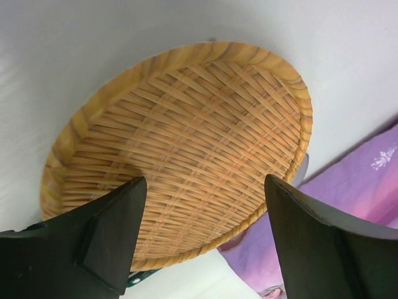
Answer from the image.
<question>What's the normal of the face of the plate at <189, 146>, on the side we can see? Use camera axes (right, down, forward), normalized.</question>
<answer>x=0.40, y=0.55, z=-0.73</answer>
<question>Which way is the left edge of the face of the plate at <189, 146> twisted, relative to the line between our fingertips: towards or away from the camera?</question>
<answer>towards the camera</answer>
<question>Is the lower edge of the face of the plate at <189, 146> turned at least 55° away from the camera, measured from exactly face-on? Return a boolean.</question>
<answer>false</answer>
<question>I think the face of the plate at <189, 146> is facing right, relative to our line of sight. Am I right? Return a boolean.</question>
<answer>true</answer>
